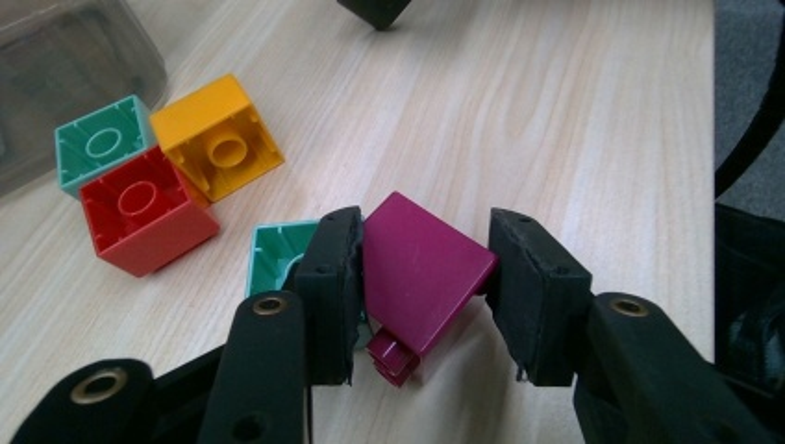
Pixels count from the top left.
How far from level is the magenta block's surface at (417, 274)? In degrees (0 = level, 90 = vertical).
6°.
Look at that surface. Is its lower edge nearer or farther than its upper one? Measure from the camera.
Nearer.
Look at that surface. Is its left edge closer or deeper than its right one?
Deeper.
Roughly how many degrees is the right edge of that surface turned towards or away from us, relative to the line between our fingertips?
11° towards.
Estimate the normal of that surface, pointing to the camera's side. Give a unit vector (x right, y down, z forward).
x=-0.19, y=-0.55, z=-0.82
